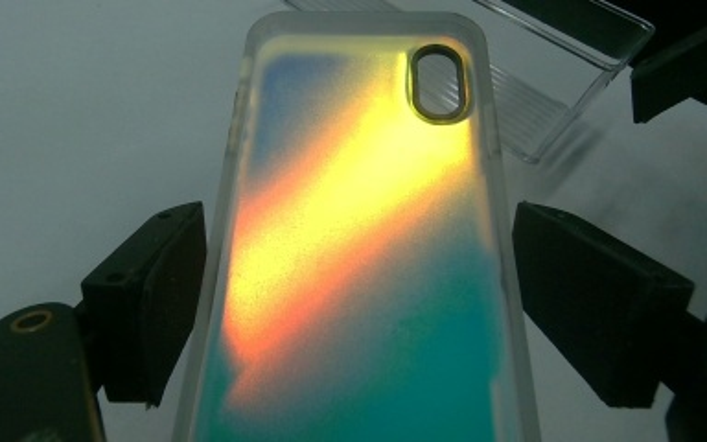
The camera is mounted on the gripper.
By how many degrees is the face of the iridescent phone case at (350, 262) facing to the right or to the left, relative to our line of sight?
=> 3 degrees right
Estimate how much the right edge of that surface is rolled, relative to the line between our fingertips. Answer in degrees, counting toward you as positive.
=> 2
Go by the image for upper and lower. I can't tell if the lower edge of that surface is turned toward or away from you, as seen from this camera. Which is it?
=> toward
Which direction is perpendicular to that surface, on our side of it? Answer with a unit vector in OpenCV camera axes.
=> (0.06, -0.39, -0.92)
